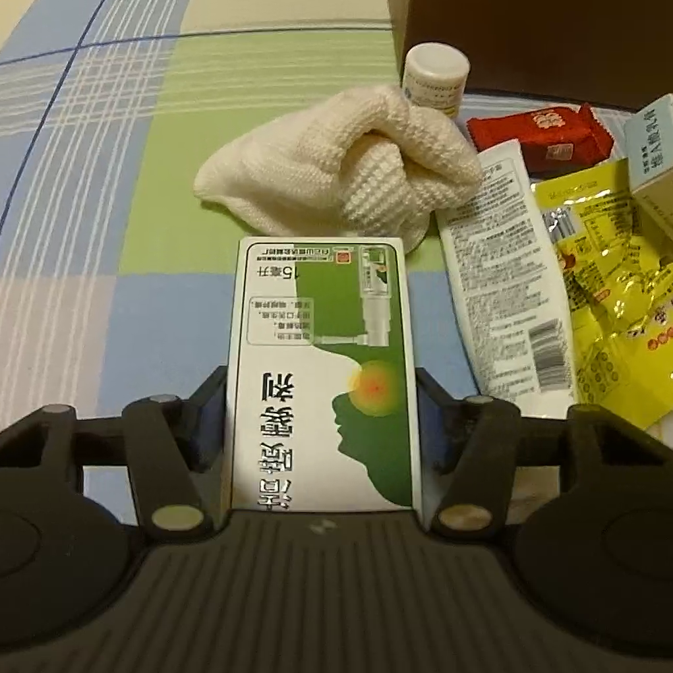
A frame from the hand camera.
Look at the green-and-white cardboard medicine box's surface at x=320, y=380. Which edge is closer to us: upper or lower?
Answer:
the lower edge
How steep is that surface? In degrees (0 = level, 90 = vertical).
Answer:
6 deg
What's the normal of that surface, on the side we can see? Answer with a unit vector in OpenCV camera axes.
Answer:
[0.01, -0.44, -0.90]
